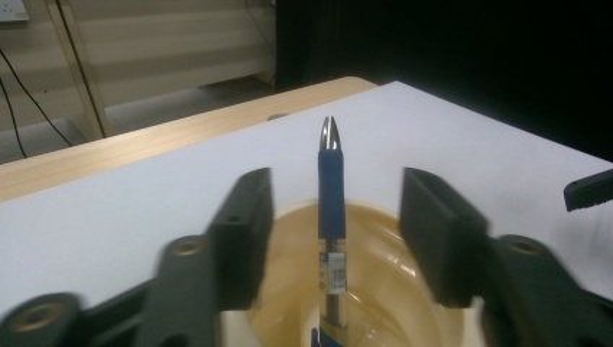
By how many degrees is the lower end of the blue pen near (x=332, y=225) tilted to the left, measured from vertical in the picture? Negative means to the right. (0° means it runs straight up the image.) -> -1
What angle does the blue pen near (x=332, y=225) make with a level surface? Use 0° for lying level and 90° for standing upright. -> 43°
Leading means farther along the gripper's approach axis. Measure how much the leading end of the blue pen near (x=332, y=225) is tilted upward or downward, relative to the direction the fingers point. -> upward by 63°
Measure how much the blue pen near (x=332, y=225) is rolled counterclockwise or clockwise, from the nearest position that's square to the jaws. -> 0°
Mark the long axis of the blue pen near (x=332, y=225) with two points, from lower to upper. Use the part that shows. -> (x=334, y=346) and (x=330, y=117)
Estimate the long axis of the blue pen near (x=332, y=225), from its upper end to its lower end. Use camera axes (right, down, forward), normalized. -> (0.01, 0.99, -0.17)
